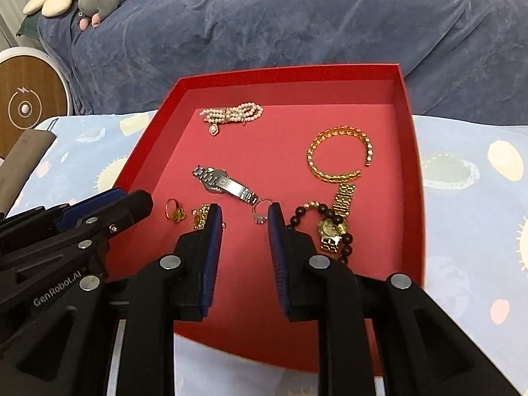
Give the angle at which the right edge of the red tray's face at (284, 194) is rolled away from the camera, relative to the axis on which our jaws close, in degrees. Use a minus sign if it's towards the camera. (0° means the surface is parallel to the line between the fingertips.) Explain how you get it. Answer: Normal (right, down, forward): x=-0.24, y=-0.48, z=-0.85
Line between the fingertips: x=1.00, y=-0.01, z=0.08
Result: -18
